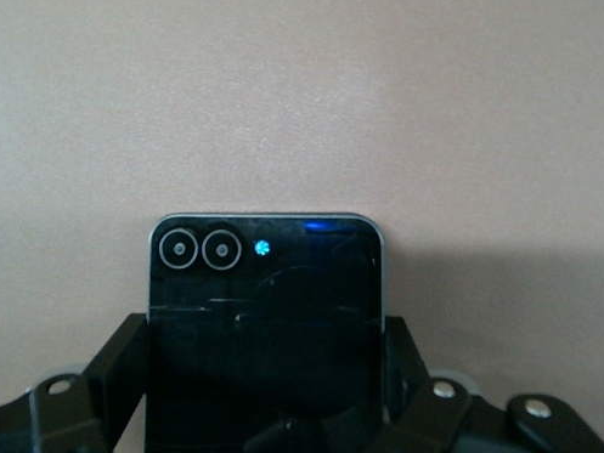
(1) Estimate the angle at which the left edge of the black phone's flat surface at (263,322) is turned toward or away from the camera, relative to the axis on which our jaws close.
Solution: away from the camera by 3°
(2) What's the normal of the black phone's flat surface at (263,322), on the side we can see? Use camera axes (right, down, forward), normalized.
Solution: x=-0.05, y=0.02, z=-1.00
